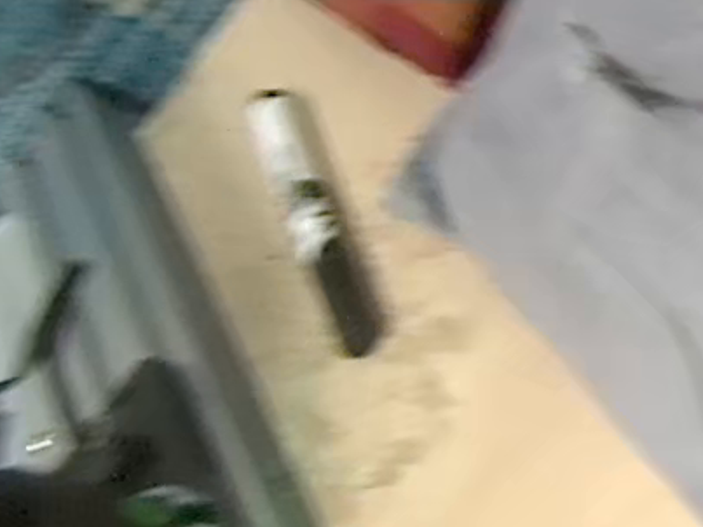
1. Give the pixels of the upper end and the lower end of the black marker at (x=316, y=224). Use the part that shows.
(x=261, y=93) and (x=371, y=352)
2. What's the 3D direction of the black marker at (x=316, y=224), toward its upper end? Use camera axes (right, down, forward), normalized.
[-0.27, -0.63, 0.72]
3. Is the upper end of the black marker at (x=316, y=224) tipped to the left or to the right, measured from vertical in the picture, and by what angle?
left by 23°
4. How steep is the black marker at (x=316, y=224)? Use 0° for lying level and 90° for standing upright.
3°
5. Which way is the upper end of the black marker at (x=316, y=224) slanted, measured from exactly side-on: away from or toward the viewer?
away
